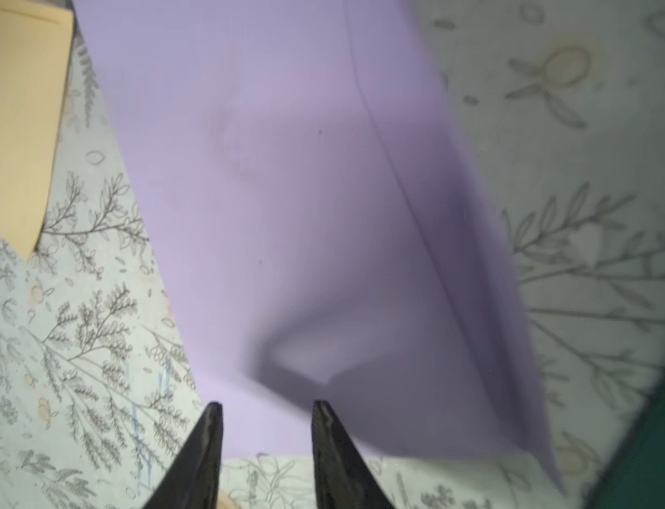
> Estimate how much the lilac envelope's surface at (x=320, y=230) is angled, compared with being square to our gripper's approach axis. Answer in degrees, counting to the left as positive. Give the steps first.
Normal (right, down, forward): (-0.15, 0.16, -0.98)
Fingers: (-0.19, -0.45, 0.87)
Result: 22
